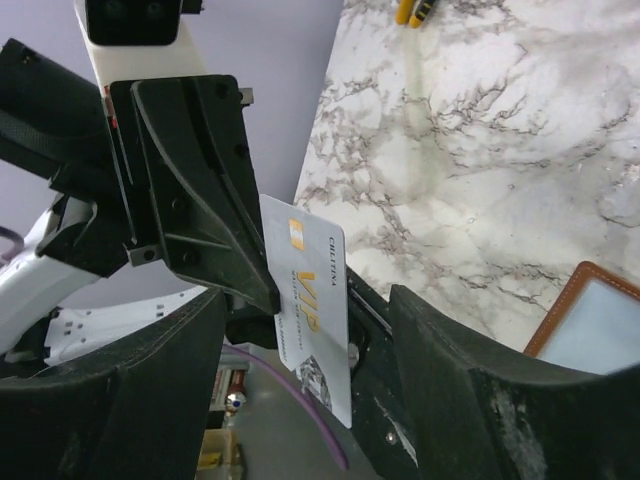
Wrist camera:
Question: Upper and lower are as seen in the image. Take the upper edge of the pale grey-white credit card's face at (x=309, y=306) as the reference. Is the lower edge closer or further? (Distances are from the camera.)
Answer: further

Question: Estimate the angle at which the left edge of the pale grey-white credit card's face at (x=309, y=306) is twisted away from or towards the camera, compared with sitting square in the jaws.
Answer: 52° away from the camera

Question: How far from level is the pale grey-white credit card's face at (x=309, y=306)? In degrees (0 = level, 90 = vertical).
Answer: 26°

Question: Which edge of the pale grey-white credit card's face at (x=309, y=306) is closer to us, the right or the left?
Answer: the right edge

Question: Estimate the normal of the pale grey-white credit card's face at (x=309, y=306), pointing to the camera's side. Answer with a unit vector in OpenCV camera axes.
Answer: (-0.79, 0.29, -0.54)

